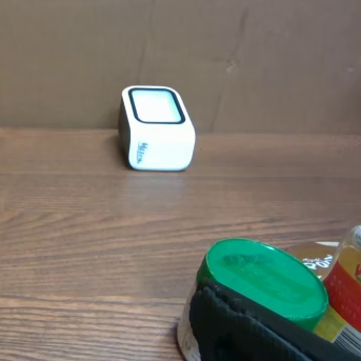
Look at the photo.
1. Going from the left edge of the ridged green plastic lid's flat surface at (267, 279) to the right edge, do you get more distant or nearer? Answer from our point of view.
More distant
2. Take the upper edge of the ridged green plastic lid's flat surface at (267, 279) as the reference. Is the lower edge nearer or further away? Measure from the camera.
Nearer
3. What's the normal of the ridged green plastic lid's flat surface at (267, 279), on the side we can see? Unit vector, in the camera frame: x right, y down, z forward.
x=0.22, y=-0.85, z=-0.49
